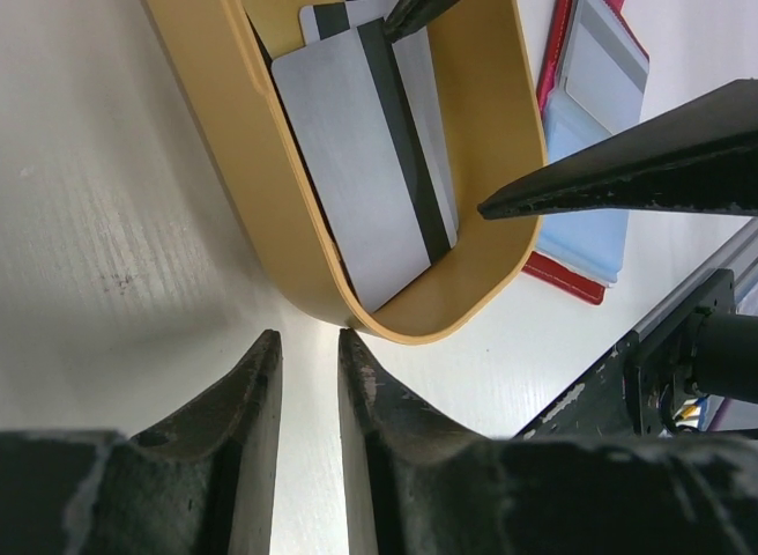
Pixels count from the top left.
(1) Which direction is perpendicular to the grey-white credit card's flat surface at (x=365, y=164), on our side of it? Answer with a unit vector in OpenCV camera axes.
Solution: (0.66, 0.10, -0.75)
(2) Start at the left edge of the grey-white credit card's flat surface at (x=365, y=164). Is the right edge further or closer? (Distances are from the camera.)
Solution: further
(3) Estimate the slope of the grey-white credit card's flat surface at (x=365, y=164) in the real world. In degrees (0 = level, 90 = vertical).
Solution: 3 deg
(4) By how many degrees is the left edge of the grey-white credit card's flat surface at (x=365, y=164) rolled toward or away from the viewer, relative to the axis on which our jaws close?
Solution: toward by 34 deg
